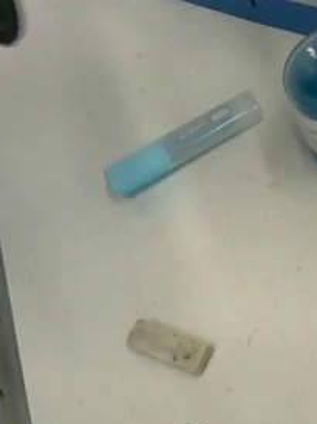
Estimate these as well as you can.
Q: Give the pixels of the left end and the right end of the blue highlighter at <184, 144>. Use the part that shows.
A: <109, 187> and <258, 103>
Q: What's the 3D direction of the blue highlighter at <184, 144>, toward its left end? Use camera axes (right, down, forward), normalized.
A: [-0.85, 0.52, 0.11]
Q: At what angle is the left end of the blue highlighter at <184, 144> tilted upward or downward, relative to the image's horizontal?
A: 30° down.
